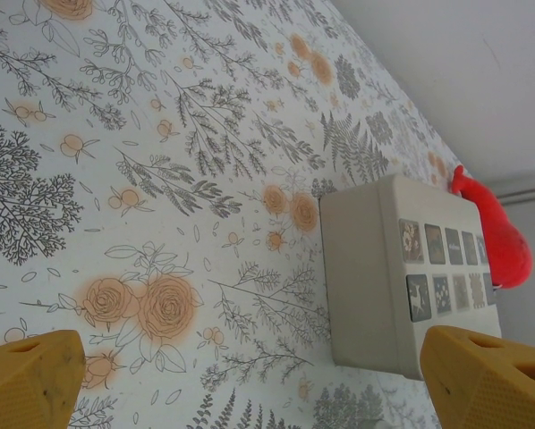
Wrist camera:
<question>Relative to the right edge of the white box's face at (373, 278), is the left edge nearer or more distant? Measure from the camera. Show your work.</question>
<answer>Normal (right, down, forward): (-0.76, -0.10, -0.65)
Result: more distant</answer>
